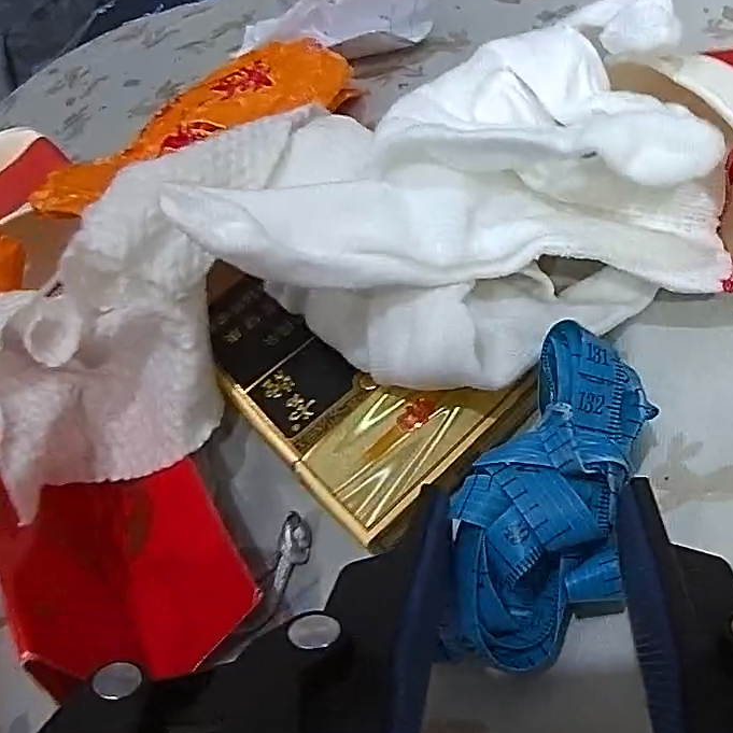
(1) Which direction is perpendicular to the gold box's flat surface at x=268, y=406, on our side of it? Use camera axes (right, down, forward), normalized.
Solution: x=-0.33, y=-0.56, z=-0.76
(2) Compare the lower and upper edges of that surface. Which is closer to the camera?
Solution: the lower edge
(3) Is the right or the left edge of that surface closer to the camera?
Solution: the right edge
